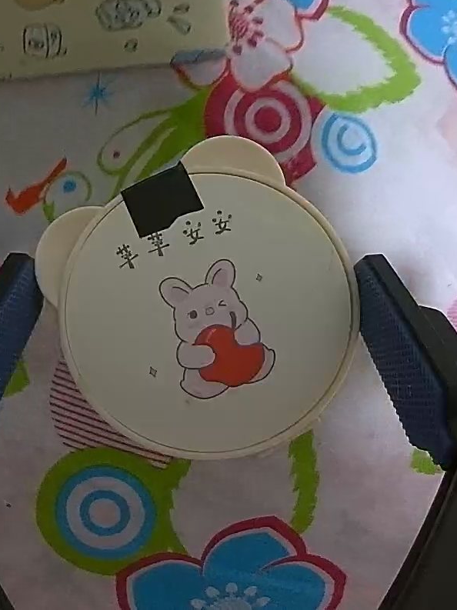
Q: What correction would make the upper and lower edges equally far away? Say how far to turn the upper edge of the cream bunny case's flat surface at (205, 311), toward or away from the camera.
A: turn it 2 degrees toward the camera
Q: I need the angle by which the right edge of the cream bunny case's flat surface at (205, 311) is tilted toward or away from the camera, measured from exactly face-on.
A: 1 degree away
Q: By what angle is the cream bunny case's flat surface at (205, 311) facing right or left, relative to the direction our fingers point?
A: 0 degrees
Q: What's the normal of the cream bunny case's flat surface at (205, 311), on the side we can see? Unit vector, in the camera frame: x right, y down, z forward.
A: [0.06, -0.05, -1.00]
